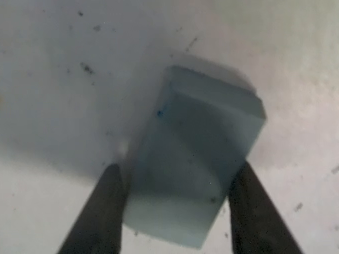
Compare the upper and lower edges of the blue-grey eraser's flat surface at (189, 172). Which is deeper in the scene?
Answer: lower
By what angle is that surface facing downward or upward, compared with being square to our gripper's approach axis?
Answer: 10° up
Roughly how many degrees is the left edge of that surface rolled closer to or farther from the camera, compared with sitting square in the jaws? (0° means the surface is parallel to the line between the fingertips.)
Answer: 2° farther
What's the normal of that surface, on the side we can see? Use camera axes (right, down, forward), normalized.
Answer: x=-0.04, y=0.64, z=-0.76
